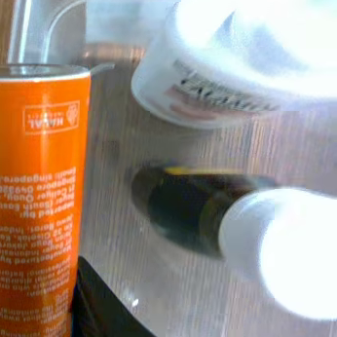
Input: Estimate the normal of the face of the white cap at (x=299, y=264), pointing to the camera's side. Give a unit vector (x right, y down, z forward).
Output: (0.30, -0.06, -0.95)
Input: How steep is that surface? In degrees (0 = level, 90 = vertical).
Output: 10 degrees.
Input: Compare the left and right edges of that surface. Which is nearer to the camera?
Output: Left.
